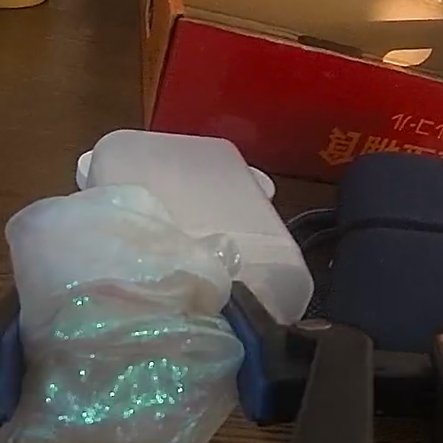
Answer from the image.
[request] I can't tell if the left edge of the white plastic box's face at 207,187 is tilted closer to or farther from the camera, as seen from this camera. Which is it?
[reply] closer
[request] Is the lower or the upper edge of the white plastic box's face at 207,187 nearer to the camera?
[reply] lower
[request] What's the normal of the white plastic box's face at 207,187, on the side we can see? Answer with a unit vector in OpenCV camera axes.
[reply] x=0.23, y=-0.80, z=-0.55
